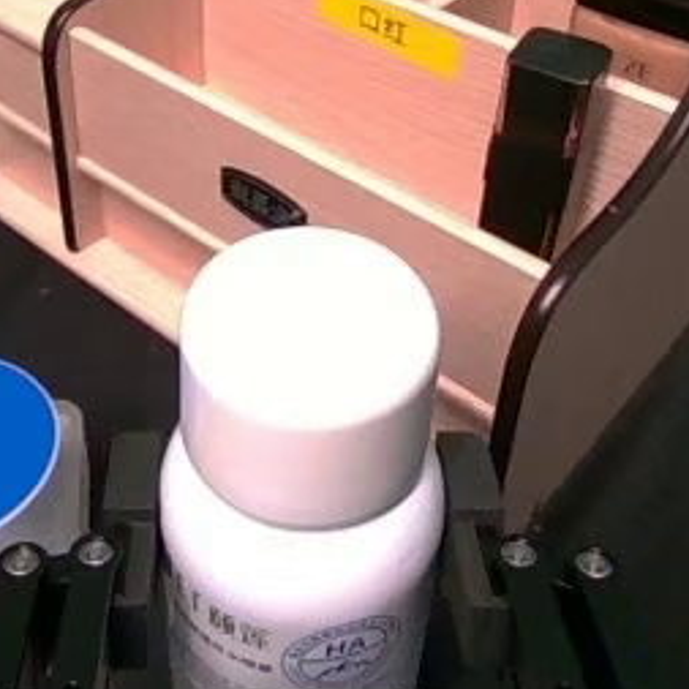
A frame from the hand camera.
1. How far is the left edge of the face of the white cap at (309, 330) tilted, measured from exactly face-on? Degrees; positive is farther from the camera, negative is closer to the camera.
-2
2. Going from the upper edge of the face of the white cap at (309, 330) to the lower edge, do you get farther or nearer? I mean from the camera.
Nearer
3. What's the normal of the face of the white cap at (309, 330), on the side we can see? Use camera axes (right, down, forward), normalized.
[0.05, -0.64, -0.77]
